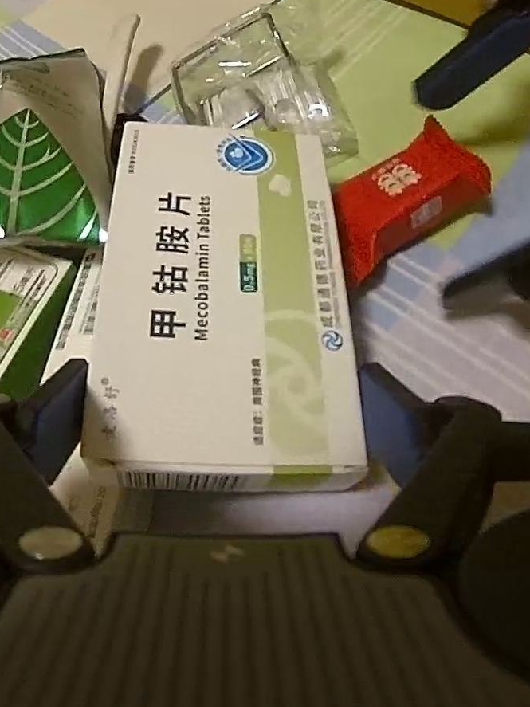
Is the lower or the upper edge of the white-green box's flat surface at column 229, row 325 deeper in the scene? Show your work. Normal (right, down, forward): (0.12, -0.44, -0.89)
Result: Upper
